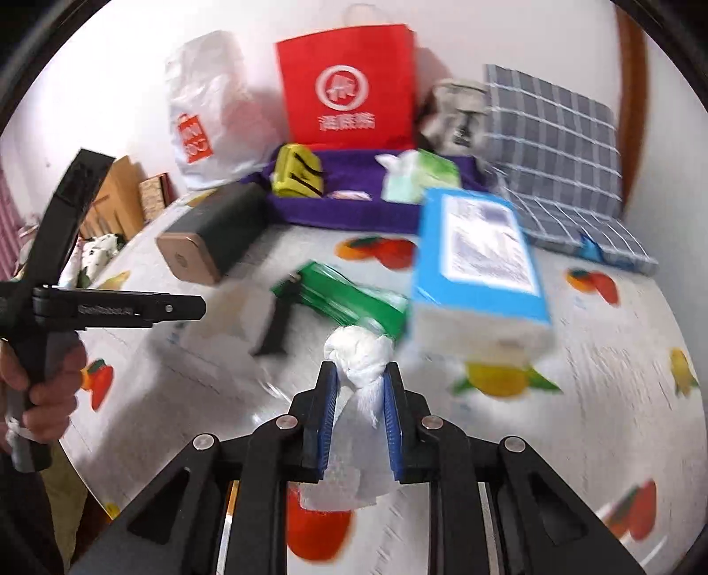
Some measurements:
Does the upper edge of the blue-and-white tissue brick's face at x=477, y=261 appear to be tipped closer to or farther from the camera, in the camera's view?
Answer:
Farther from the camera.
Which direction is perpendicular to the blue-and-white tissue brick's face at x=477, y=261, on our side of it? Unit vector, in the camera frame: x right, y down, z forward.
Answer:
[-0.10, -0.70, -0.71]
